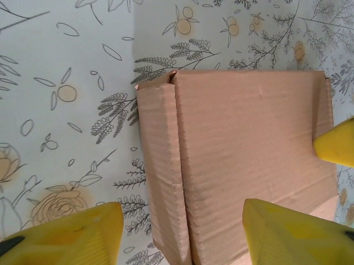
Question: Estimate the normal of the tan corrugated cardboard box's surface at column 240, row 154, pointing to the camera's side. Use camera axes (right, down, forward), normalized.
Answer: [0.52, -0.01, -0.86]

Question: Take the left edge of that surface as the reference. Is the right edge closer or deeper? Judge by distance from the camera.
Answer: deeper

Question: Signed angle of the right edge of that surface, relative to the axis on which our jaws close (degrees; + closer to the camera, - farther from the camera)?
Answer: -32

